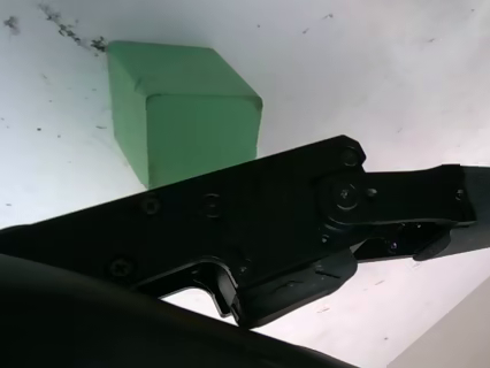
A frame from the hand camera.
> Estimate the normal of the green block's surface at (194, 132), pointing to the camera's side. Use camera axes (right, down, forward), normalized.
x=0.42, y=0.54, z=-0.73
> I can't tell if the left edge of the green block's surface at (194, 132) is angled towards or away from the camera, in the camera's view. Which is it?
towards the camera
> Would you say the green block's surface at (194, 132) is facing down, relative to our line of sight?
yep
